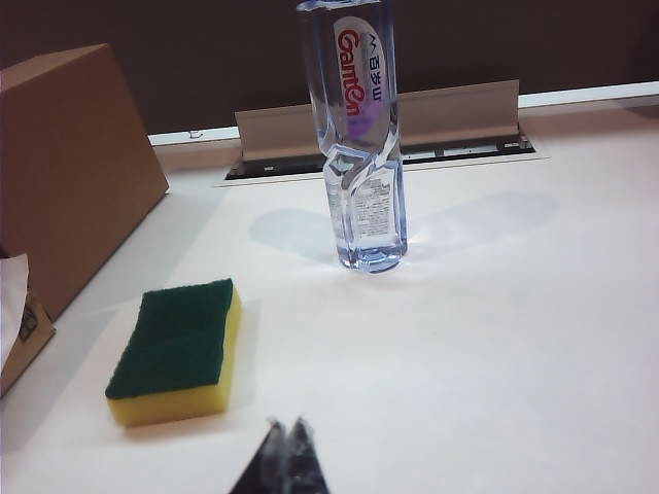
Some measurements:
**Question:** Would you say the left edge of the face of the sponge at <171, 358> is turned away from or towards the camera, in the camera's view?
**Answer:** Away from the camera.

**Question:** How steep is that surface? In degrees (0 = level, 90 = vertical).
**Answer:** 1 degree.

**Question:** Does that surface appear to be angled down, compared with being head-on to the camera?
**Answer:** No.

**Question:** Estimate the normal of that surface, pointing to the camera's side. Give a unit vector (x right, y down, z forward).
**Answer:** x=-0.12, y=-0.82, z=-0.56

